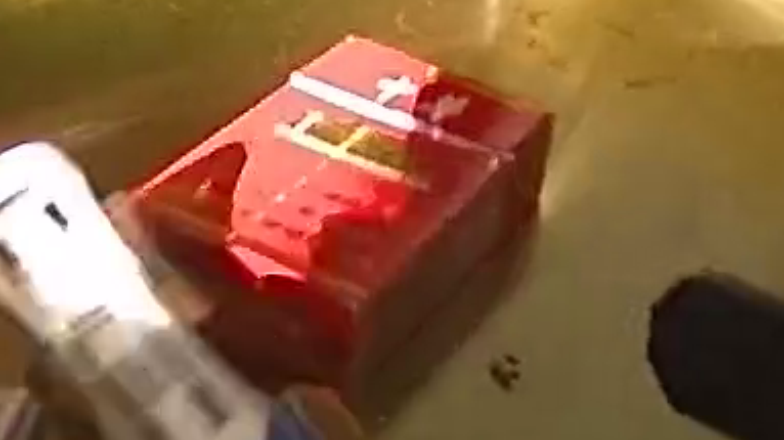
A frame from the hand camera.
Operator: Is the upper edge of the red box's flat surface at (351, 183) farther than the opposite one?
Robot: yes
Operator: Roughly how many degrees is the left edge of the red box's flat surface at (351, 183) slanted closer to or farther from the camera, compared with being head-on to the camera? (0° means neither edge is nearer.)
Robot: closer by 3°
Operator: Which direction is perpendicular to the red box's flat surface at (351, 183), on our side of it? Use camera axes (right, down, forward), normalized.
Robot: x=0.05, y=-0.79, z=-0.61
